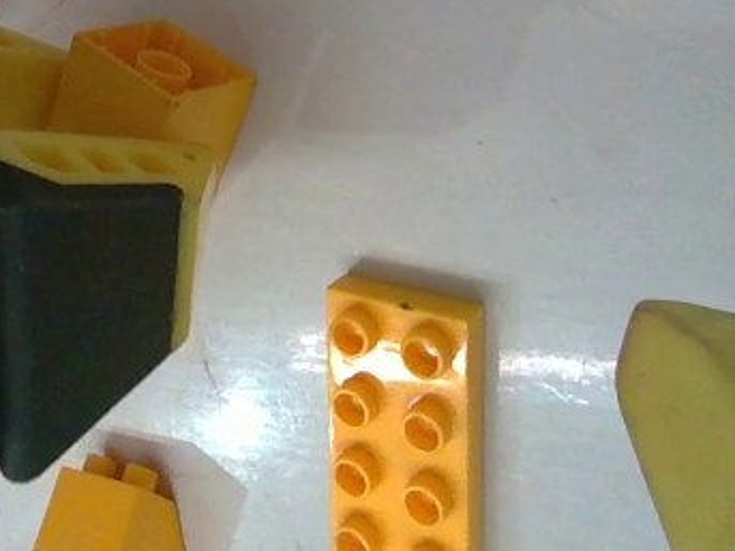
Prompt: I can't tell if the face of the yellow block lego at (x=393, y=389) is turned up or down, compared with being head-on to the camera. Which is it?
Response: down

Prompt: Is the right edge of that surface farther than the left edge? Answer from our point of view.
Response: no

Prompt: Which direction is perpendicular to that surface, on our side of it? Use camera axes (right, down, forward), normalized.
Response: (-0.45, 0.32, -0.83)

